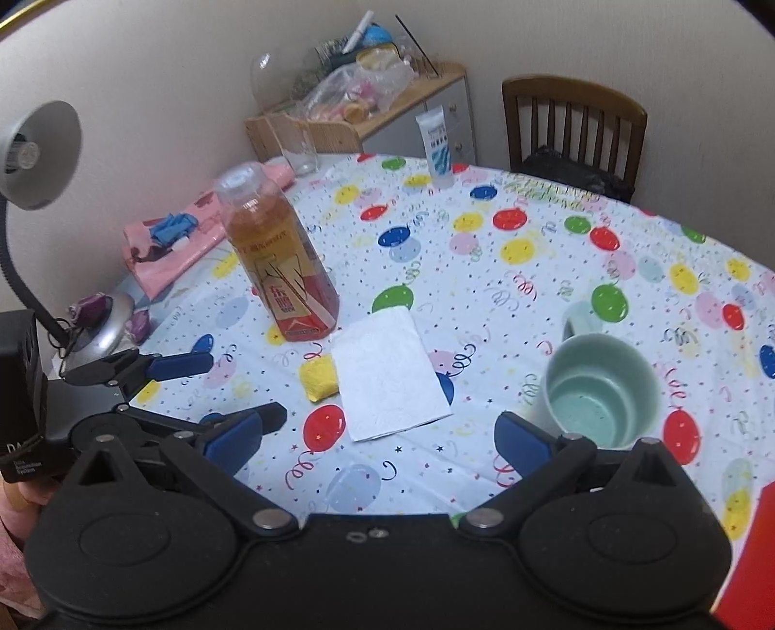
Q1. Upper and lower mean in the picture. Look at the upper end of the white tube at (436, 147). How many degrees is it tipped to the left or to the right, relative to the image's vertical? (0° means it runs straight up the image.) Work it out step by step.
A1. Ends: upper (428, 107); lower (444, 188)
Result: left by 11°

